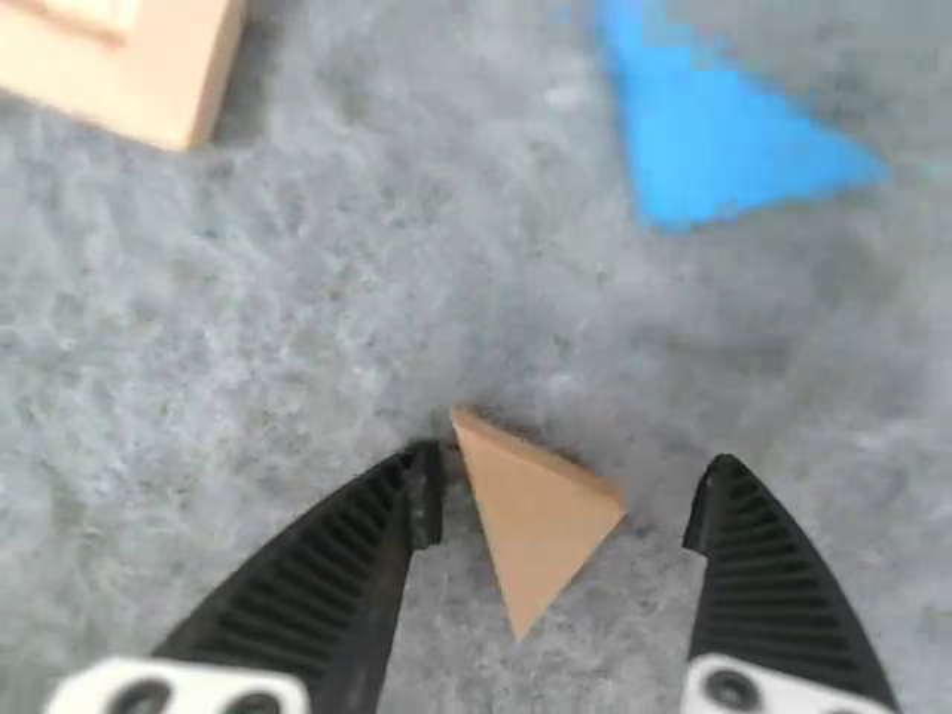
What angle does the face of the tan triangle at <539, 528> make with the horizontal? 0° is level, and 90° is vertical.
8°
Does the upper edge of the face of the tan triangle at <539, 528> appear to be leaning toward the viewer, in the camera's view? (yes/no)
yes
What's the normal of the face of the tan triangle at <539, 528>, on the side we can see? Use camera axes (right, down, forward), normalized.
(0.03, 0.24, -0.97)
